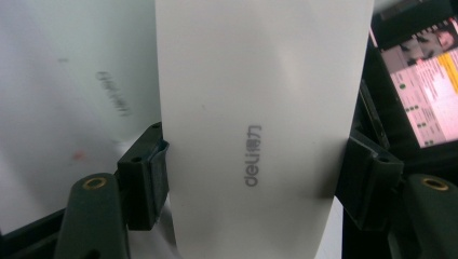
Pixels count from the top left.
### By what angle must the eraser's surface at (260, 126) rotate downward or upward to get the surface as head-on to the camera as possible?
turn it 15 degrees upward

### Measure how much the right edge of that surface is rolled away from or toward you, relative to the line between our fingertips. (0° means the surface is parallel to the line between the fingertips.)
3 degrees toward me

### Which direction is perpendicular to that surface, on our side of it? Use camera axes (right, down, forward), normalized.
[-0.05, 0.27, -0.96]

